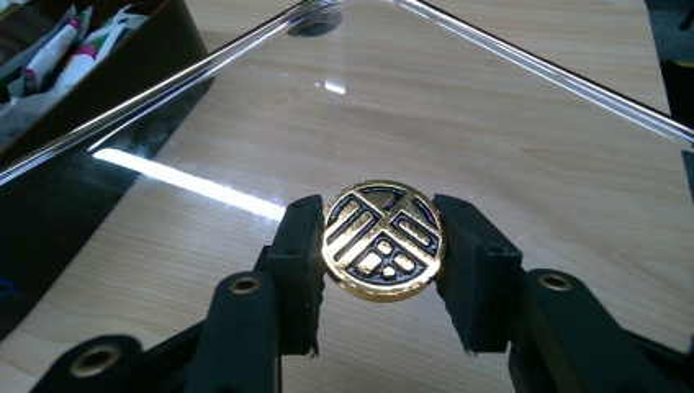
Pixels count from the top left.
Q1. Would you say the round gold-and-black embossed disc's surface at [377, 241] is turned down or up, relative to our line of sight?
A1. up

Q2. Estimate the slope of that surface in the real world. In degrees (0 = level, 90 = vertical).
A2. 3°

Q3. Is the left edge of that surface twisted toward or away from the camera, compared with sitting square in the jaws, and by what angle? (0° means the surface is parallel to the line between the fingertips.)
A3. 4° away

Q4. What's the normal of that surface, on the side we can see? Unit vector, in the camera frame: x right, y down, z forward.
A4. x=-0.07, y=-0.59, z=-0.80

